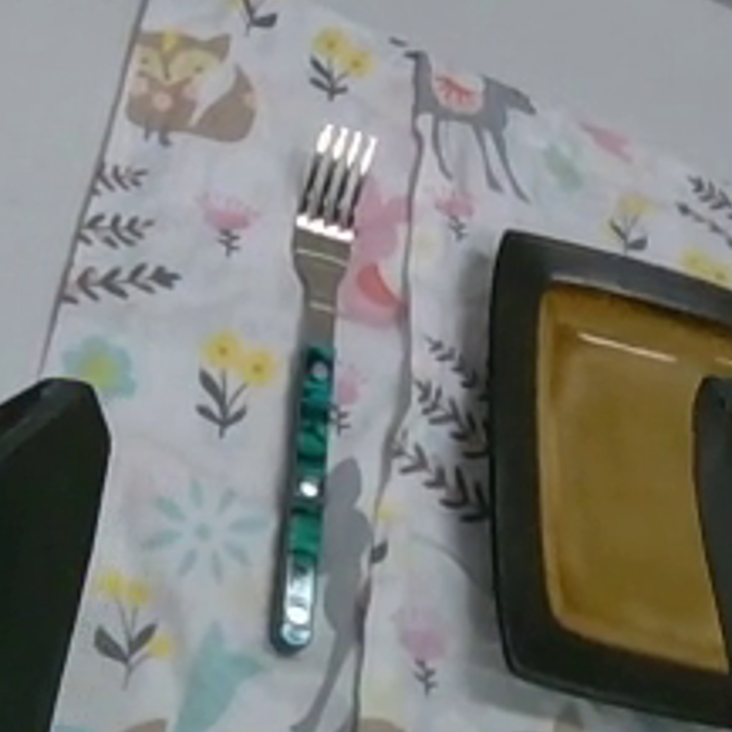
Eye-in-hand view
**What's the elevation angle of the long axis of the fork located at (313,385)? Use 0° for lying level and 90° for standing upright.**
2 degrees.

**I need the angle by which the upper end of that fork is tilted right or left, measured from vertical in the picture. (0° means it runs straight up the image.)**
4 degrees right.

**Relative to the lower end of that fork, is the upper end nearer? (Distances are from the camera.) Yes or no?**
No.

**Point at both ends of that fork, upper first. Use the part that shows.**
(331,127) and (294,653)

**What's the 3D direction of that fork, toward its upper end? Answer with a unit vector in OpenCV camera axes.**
x=0.03, y=-0.84, z=0.55

